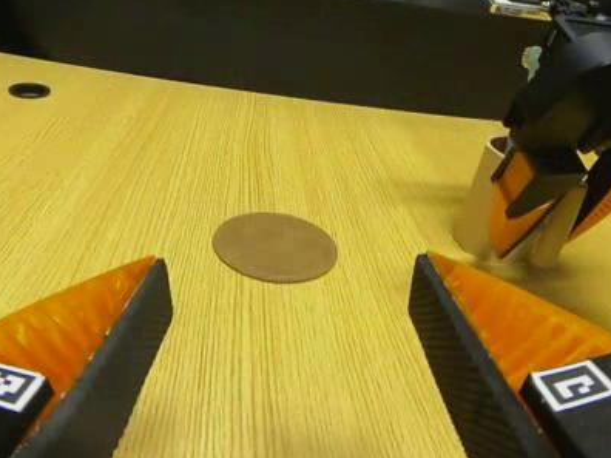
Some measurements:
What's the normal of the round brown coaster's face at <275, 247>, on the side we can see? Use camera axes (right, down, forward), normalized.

x=0.18, y=-0.80, z=-0.57

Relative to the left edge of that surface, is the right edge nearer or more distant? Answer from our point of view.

more distant

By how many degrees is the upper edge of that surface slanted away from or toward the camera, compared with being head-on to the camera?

51 degrees away

